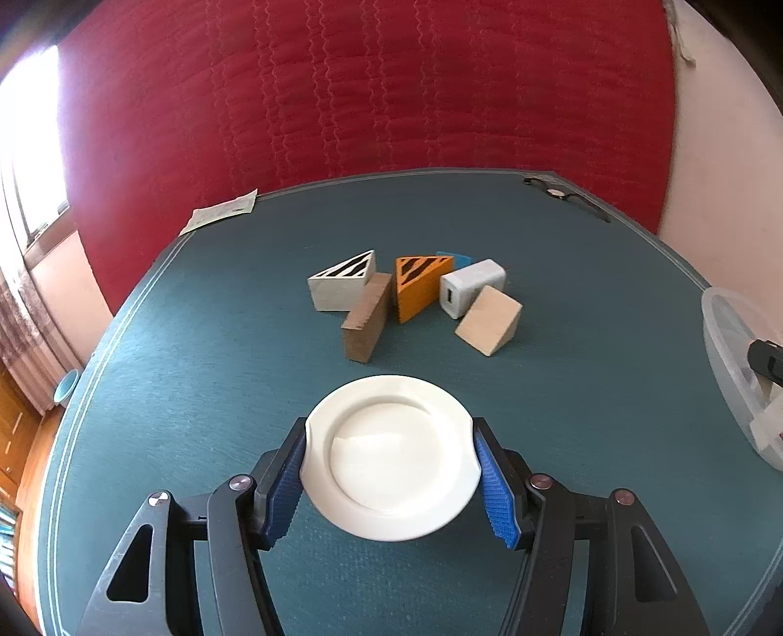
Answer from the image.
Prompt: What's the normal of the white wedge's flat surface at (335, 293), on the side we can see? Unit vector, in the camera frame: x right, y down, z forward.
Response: (-0.16, 0.63, -0.76)

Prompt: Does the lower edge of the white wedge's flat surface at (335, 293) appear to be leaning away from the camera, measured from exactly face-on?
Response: Yes.

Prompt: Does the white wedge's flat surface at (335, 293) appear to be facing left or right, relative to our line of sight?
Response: Left.

